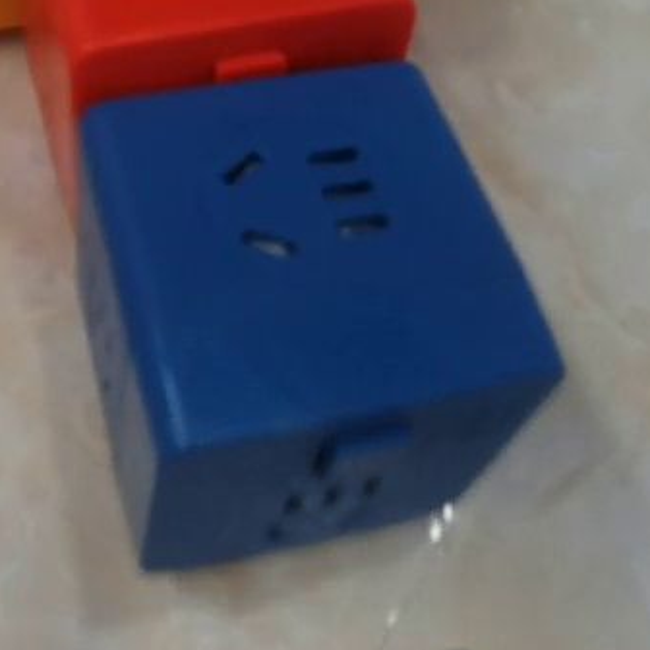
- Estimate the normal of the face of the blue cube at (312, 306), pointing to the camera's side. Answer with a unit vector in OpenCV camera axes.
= [0.18, -0.49, -0.85]
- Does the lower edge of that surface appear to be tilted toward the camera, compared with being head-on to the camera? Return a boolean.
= true
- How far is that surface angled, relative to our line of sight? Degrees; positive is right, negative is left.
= 11
